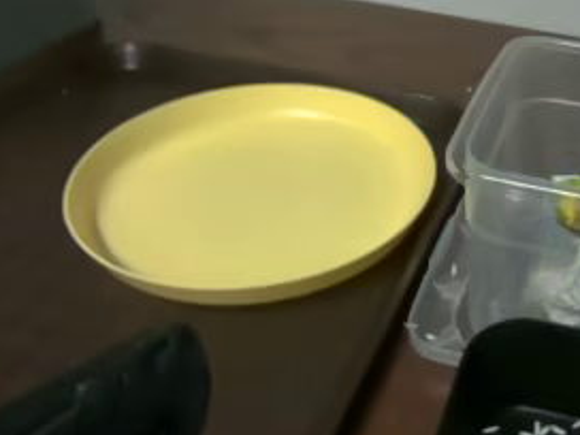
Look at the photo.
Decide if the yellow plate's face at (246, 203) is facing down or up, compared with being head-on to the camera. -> up
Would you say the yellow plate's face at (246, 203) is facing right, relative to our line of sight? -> no
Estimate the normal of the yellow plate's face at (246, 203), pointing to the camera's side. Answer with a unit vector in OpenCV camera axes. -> x=-0.10, y=-0.77, z=-0.62
